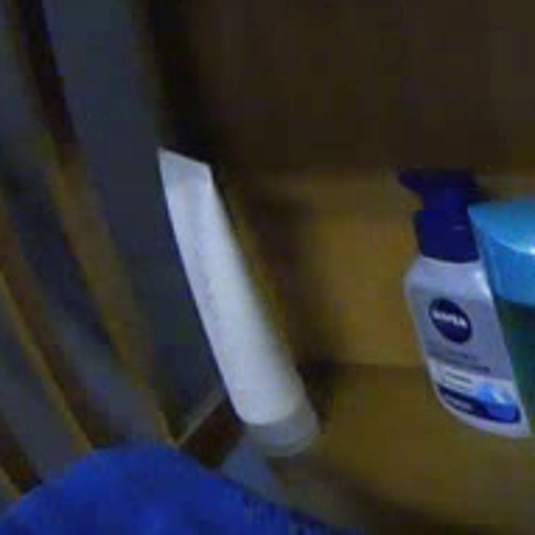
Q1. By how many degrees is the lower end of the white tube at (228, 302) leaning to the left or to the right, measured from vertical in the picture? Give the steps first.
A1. Ends: lower (293, 454); upper (176, 148)
Result: 21 degrees right

